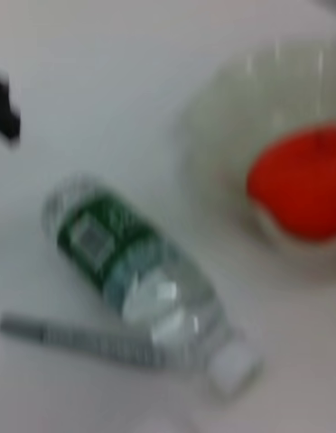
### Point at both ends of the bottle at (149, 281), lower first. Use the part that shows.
(245, 386) and (60, 185)

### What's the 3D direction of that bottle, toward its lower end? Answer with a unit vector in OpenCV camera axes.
[0.66, 0.66, -0.35]

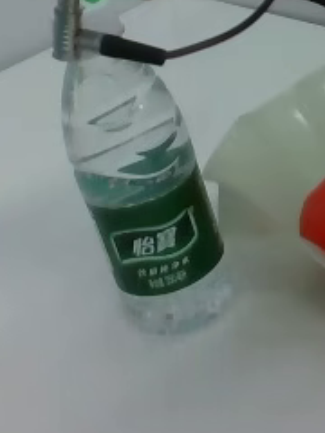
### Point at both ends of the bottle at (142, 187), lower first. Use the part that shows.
(185, 331) and (99, 45)

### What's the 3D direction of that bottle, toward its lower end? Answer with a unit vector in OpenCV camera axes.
[0.27, 0.88, 0.39]

